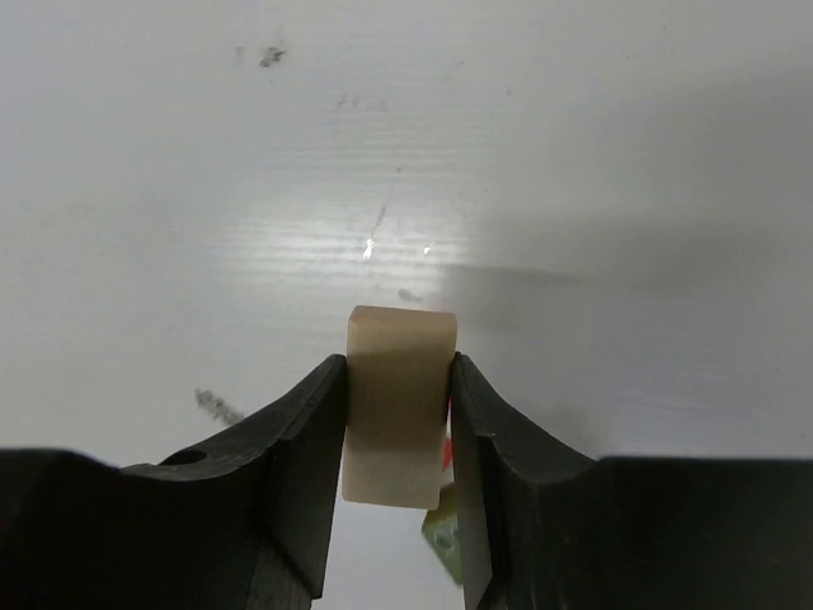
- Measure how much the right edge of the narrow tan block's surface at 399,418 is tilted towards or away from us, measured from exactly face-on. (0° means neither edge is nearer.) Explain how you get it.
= Normal (right, down, forward): x=-0.08, y=0.28, z=-0.96
Result: Towards by 6 degrees
